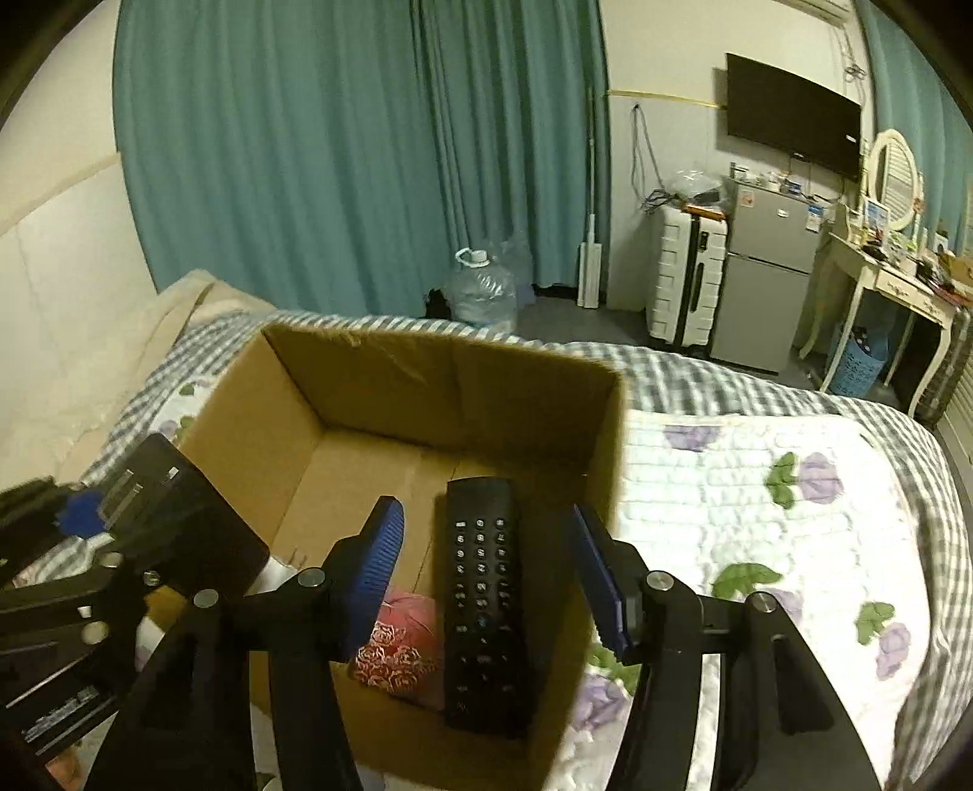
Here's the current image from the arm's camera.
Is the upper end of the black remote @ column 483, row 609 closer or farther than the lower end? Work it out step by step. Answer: Ends: upper column 483, row 477; lower column 482, row 737
Axis, lower to upper (right, down, forward): (0.00, -0.76, 0.65)
Result: Farther
